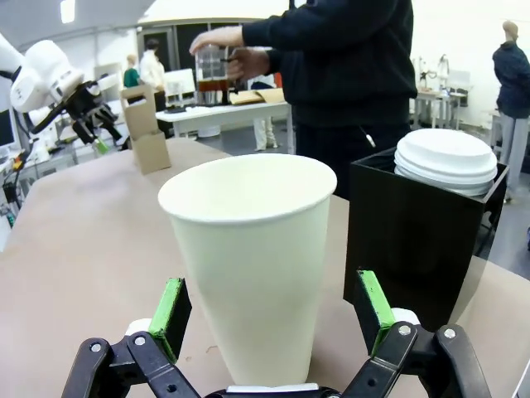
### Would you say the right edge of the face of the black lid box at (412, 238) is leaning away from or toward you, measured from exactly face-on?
toward

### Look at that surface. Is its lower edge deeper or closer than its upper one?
deeper

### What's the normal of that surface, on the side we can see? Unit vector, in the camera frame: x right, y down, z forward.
(-0.79, 0.31, -0.52)

